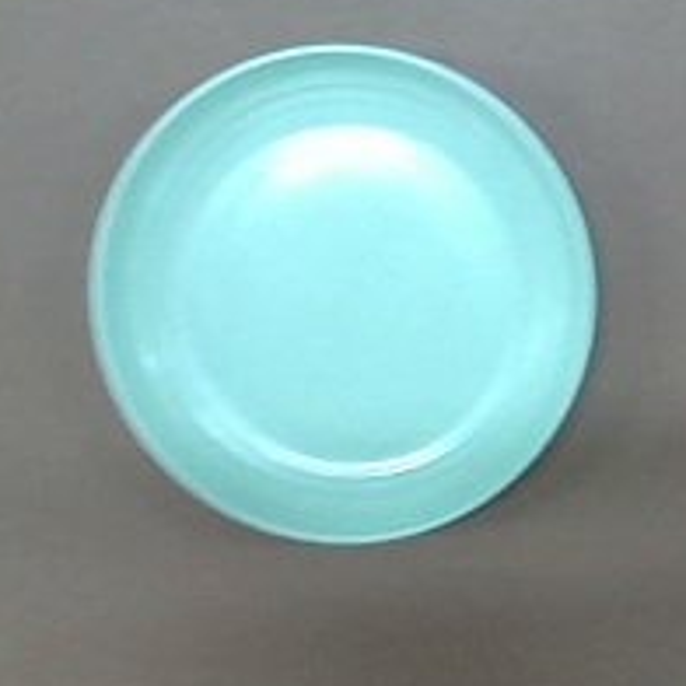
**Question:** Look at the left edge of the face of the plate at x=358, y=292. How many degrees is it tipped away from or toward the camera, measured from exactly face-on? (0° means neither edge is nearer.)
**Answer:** 7° away

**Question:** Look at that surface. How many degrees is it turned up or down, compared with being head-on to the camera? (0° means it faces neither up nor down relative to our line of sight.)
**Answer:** 5° down

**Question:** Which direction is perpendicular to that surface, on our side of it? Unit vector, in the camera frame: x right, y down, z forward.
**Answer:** x=-0.13, y=0.12, z=-0.98

